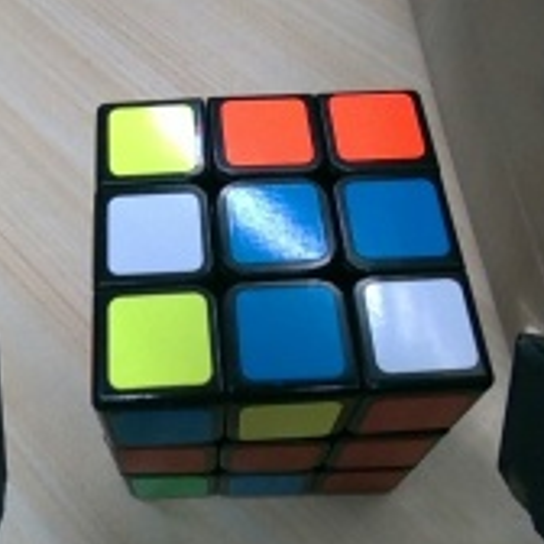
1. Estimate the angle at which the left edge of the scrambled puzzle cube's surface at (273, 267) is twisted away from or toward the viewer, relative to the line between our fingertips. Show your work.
Normal (right, down, forward): [0.09, -0.51, -0.86]
Line between the fingertips: [0.99, 0.01, 0.12]
Result: 1° away.
